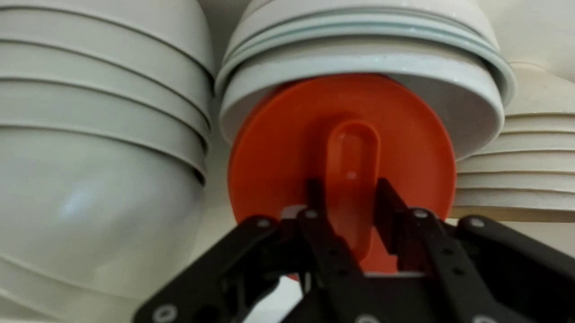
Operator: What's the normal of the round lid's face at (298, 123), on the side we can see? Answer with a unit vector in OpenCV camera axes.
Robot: (0.07, 0.39, -0.92)
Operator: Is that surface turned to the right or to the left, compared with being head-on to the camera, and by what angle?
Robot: 6° right
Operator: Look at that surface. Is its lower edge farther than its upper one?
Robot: yes
